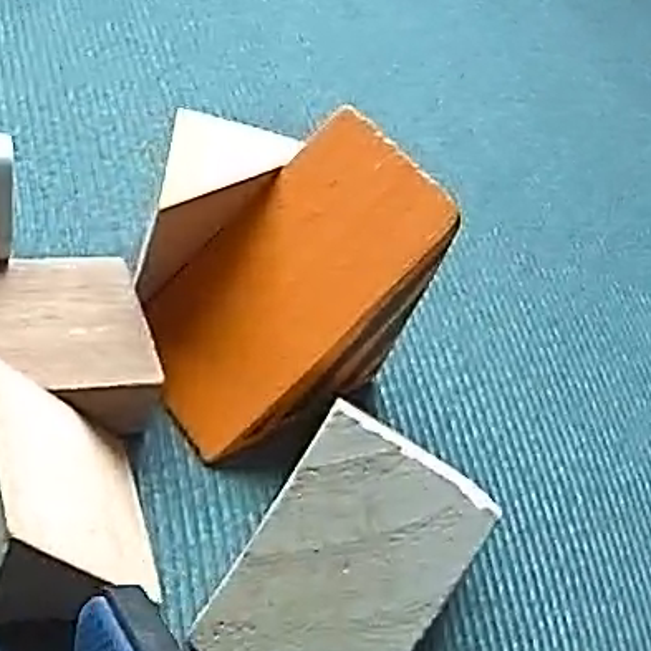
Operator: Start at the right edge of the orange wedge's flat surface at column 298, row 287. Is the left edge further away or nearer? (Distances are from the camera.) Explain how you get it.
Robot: Normal (right, down, forward): (-0.25, -0.26, -0.93)
Result: further away
